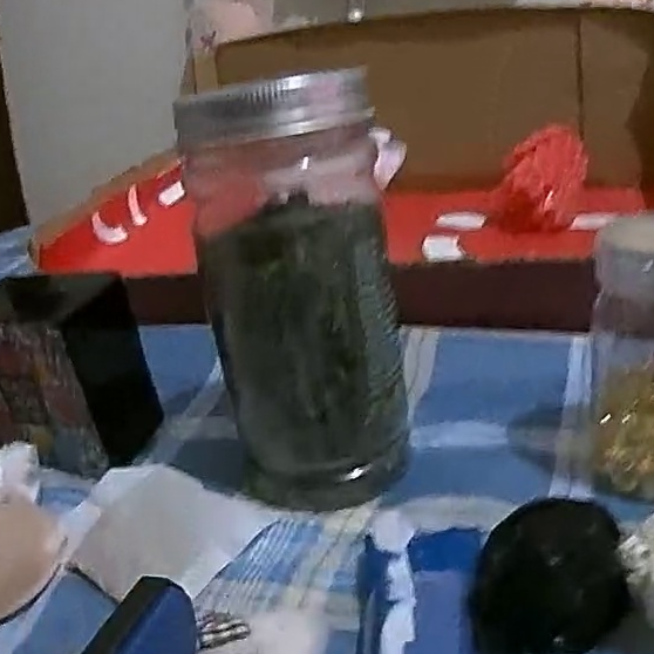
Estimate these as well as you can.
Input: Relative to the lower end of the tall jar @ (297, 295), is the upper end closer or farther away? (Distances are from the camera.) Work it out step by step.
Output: Ends: upper (271, 80); lower (334, 509)
Axis, lower to upper (right, down, forward): [-0.13, -0.92, -0.37]
Result: closer
